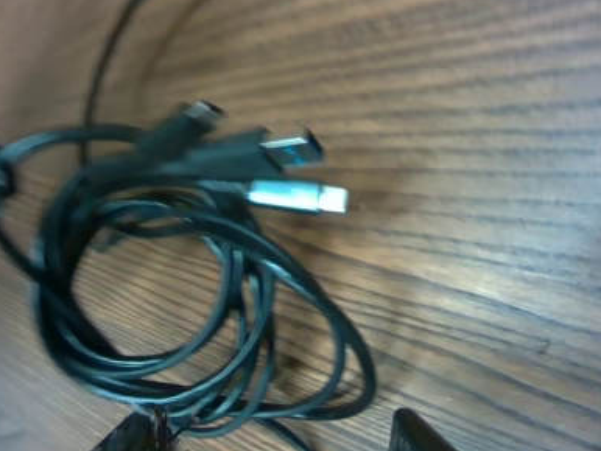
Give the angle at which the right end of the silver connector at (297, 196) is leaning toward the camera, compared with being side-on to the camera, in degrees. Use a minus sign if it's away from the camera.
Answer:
0
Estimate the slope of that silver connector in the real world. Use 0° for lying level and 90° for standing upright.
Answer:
34 deg
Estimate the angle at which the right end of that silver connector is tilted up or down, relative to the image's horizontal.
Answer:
Down by 5 deg
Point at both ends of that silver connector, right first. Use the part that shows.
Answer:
(347, 200) and (246, 191)
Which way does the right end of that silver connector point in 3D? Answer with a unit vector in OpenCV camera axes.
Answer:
[1.00, 0.08, 0.01]
